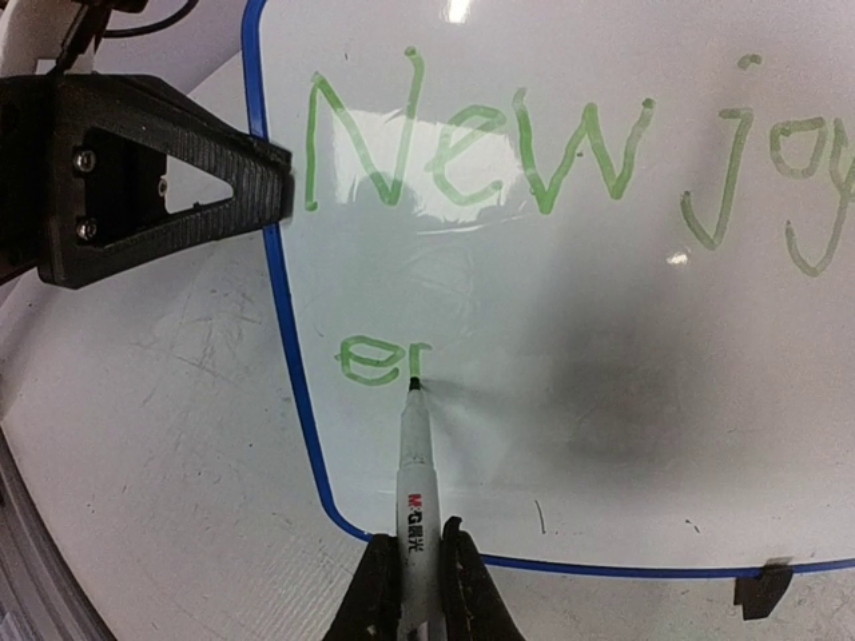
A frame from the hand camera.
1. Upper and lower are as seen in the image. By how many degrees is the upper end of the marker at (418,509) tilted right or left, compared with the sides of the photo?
2 degrees left
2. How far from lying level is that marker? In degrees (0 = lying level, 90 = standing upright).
31 degrees
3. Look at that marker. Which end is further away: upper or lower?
The upper end
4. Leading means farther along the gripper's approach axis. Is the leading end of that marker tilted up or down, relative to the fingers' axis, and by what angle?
1 degree up
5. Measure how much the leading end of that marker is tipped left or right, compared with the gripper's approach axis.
1 degree left
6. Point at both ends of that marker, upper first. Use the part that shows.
(414,378) and (422,640)
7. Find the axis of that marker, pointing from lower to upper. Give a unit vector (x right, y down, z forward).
x=-0.04, y=-0.45, z=0.89
